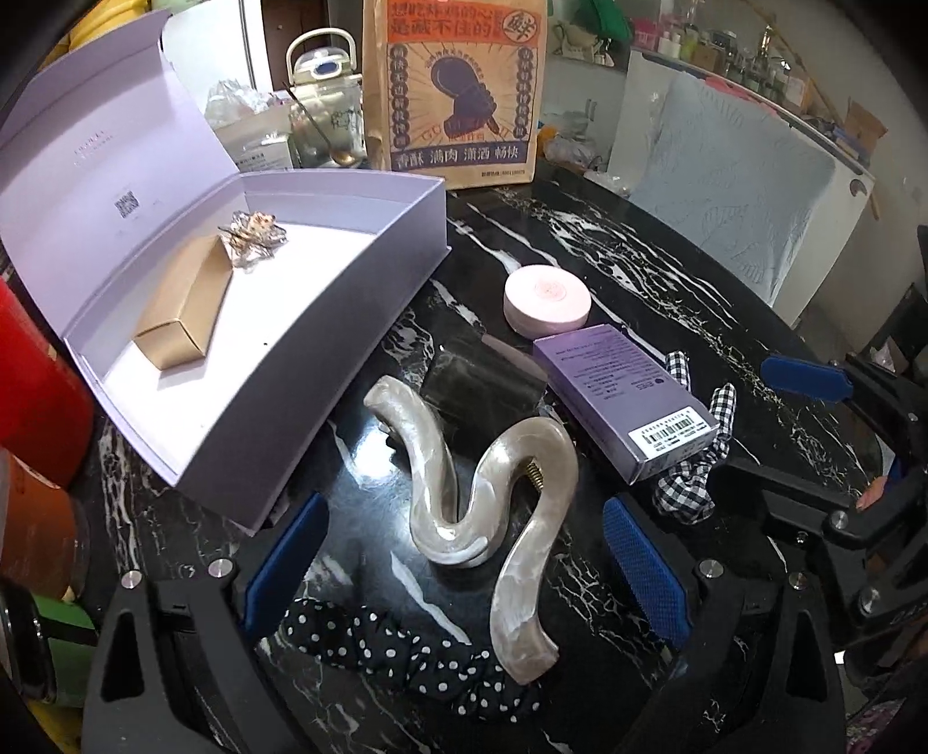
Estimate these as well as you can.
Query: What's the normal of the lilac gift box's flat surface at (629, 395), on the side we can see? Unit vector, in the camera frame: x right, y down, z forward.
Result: [-0.07, -0.80, -0.59]
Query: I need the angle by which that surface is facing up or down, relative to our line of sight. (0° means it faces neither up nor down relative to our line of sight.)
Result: 52° up
